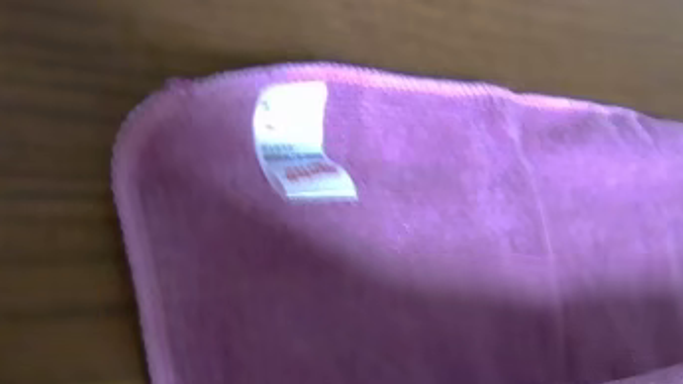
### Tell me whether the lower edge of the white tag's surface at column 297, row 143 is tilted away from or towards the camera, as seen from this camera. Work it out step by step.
Normal (right, down, forward): x=0.50, y=-0.26, z=-0.83
Result: Towards.

